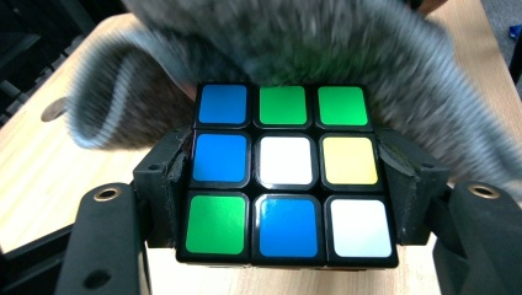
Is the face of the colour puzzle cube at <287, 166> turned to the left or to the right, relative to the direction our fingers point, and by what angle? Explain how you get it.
Normal (right, down, forward): (-0.01, -0.44, -0.90)
Fingers: (0.00, -0.30, 0.95)
Result: 1° left.
